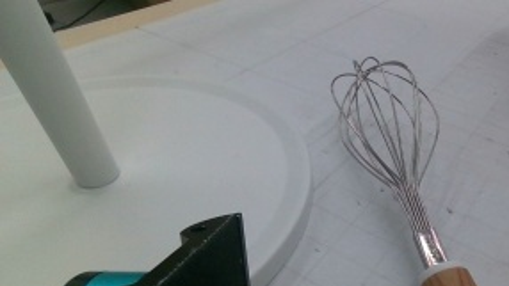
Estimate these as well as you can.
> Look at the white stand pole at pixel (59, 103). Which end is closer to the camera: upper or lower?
Upper.
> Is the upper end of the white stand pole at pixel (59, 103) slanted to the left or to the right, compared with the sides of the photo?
Left.
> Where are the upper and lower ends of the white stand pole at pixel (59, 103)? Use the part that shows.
(7, 0) and (99, 186)
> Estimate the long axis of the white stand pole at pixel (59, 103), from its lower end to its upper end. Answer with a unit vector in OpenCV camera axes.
(-0.06, -0.83, -0.55)
